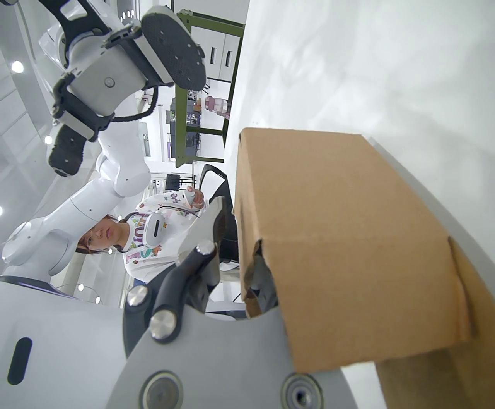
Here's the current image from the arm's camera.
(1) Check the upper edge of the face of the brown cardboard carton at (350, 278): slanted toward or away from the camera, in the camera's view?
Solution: Away
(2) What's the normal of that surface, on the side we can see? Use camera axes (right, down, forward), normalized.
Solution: x=-0.02, y=-0.52, z=-0.85
